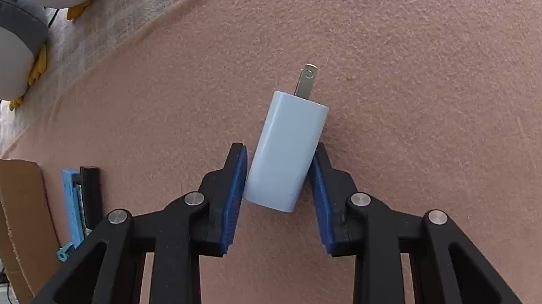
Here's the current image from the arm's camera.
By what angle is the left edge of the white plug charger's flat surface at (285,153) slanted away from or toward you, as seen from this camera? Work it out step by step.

Normal (right, down, forward): [0.00, 0.17, -0.99]
Result: toward by 3 degrees

